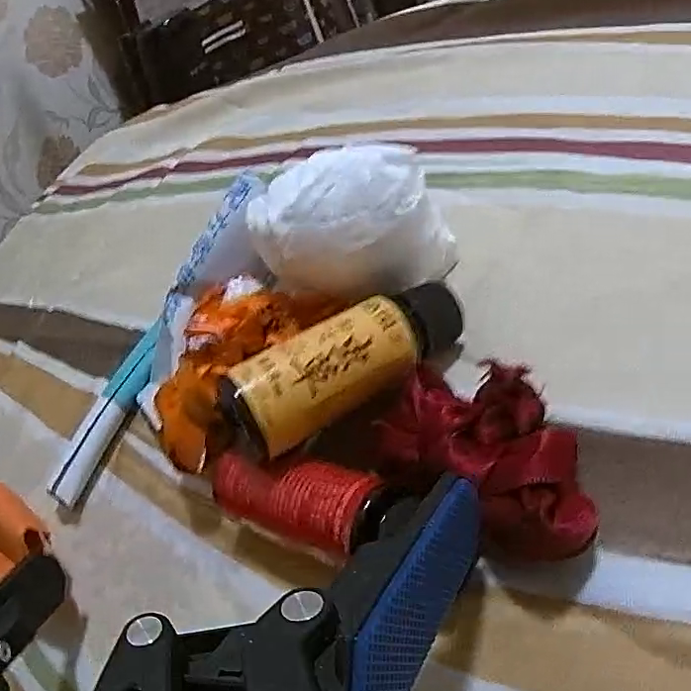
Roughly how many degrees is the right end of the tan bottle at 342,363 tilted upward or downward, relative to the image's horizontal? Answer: 30° up.
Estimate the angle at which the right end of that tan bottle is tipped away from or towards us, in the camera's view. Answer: 26° away.
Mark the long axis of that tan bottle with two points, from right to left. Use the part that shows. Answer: 457,301 and 231,429
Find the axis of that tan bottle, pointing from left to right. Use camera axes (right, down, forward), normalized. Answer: x=0.80, y=-0.41, z=0.44
